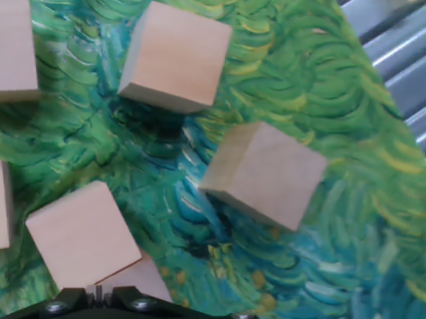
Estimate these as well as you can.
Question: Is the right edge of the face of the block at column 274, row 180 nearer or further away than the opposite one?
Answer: Further away

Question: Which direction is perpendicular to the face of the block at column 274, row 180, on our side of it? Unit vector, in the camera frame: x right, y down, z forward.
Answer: [0.35, -0.04, -0.94]

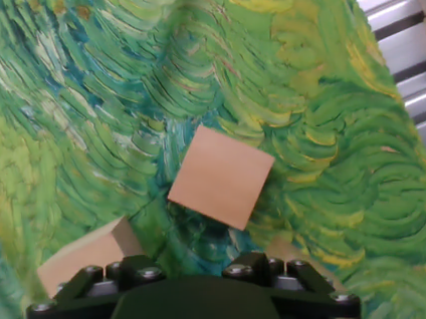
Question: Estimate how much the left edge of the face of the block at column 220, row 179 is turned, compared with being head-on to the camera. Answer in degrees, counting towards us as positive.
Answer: 2

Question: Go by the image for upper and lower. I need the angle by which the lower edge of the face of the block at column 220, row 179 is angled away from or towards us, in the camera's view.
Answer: Away by 6°

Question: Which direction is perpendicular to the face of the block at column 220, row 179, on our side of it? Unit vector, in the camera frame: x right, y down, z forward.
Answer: [0.02, 0.07, -1.00]

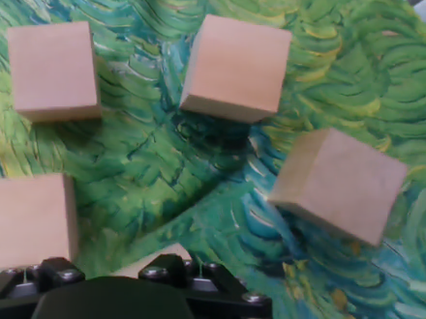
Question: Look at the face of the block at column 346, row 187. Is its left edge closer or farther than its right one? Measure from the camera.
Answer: Closer

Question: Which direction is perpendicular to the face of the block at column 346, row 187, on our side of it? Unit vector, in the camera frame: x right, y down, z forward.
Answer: [0.19, -0.07, -0.98]

